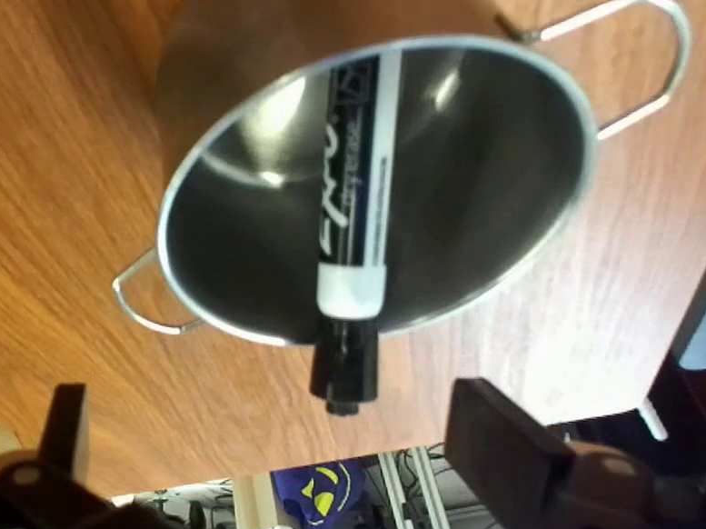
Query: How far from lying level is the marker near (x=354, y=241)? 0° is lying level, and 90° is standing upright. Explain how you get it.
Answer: Ends: upper (x=365, y=53); lower (x=344, y=415)
Axis, lower to upper (right, down, forward): x=0.04, y=-0.94, z=-0.33
Up: x=0.18, y=0.76, z=-0.62
Result: 31 deg
